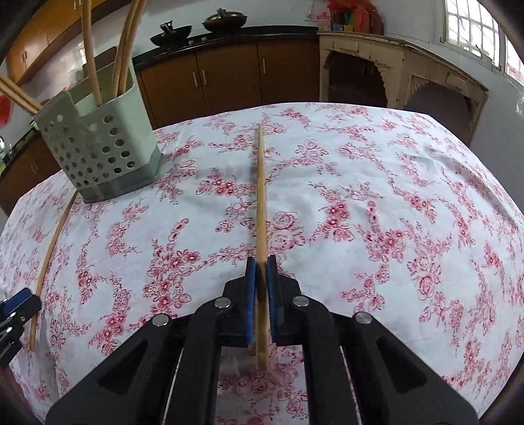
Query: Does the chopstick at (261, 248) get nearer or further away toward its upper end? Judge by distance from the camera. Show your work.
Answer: Ends: upper (260, 125); lower (263, 370)
Axis, lower to upper (right, down, forward): x=-0.01, y=-0.75, z=0.66
Result: Further away.
